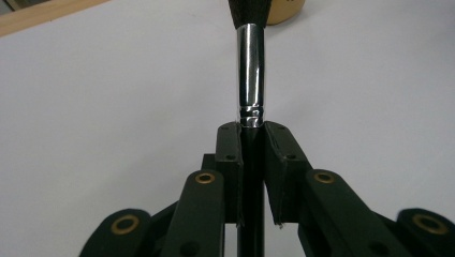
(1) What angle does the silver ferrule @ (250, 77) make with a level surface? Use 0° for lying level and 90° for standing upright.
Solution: 33°
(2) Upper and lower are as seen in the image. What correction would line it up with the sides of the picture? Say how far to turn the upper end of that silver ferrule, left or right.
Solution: 0°
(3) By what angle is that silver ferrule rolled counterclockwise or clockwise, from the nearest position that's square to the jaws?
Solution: 0°
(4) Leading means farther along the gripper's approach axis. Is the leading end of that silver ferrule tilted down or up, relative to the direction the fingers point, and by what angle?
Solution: up by 73°
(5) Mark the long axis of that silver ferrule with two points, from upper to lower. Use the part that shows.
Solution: (250, 23) and (250, 126)
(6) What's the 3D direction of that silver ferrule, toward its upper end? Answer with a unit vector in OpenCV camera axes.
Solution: [-0.01, -1.00, -0.01]
